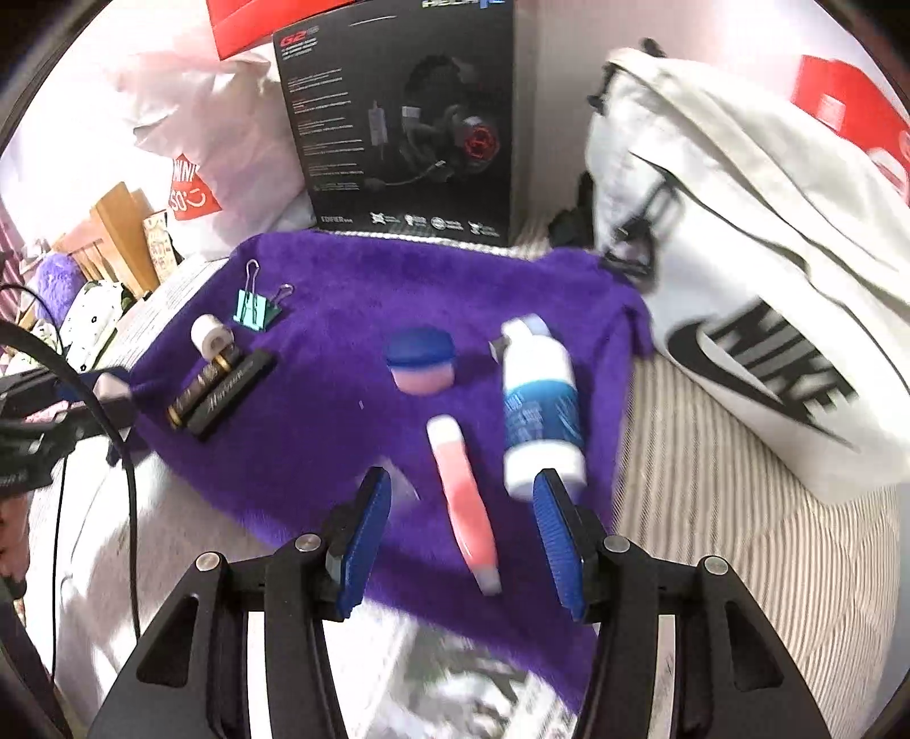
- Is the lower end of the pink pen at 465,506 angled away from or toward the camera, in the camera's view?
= Toward.
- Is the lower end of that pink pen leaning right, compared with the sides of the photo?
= Yes.
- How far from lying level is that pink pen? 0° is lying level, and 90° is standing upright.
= 0°.
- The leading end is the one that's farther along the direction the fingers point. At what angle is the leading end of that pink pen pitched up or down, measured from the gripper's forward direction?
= Up by 41°.
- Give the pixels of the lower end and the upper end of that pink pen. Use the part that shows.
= 492,595 and 440,415
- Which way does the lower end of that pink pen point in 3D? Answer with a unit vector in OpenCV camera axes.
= [0.25, 0.77, -0.59]
